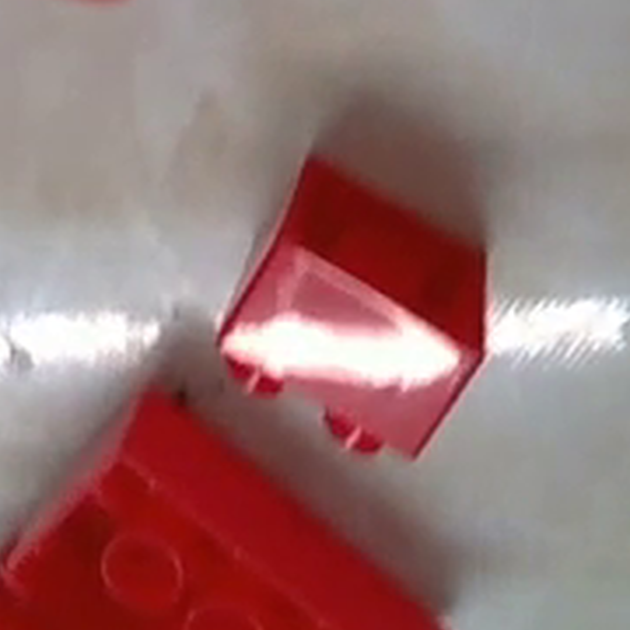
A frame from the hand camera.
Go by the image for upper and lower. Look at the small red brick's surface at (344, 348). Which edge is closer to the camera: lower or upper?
upper
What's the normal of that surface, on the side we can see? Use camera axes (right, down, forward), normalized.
(-0.15, 0.45, -0.88)
